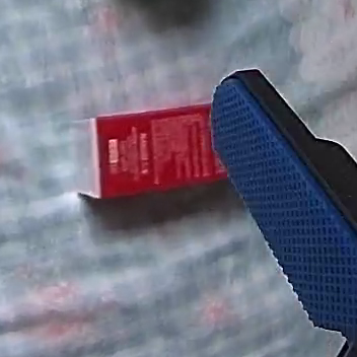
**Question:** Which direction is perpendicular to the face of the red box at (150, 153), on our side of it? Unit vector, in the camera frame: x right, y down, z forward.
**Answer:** [0.39, 0.06, -0.92]

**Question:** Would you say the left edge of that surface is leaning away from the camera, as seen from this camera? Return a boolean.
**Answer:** False

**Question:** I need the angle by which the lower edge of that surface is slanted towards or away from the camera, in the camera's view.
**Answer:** Away from the camera by 2 deg

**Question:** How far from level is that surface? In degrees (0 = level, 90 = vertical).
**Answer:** 1 deg

